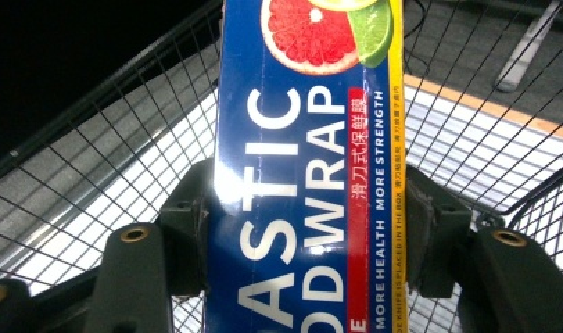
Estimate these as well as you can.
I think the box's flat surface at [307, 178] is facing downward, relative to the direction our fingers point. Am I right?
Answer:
no
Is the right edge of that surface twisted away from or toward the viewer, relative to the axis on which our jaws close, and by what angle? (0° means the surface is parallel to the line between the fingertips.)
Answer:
toward the viewer by 2°
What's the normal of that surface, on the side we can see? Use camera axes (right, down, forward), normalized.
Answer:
[0.01, -0.15, -0.99]
